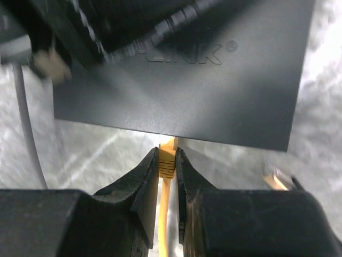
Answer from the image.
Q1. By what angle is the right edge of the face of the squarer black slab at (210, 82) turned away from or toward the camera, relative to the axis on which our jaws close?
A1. toward the camera by 9 deg

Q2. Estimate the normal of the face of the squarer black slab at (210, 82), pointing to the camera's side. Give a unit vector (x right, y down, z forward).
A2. x=-0.19, y=0.18, z=-0.97

